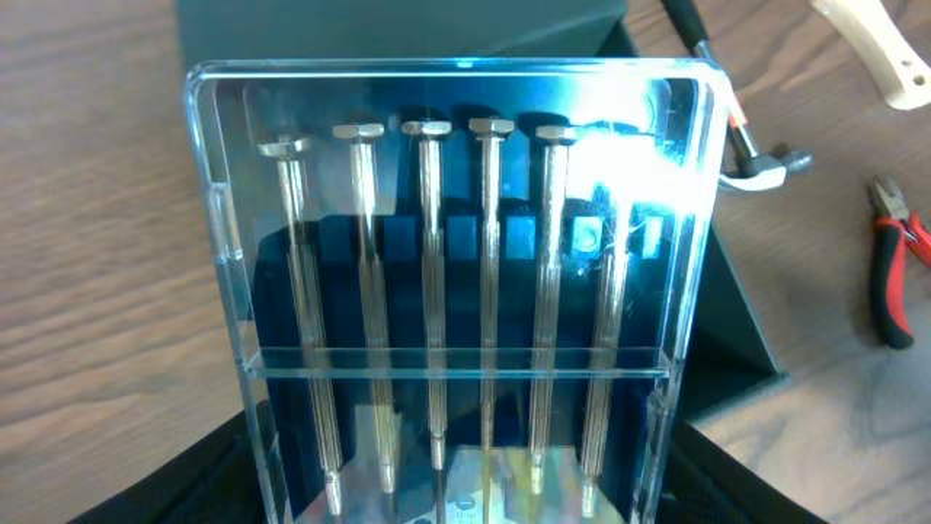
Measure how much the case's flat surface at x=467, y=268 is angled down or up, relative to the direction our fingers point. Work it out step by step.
Normal (right, down, forward): x=-0.02, y=0.35, z=-0.94
Fingers: x=0.01, y=-0.44, z=0.90
Result: up by 6 deg
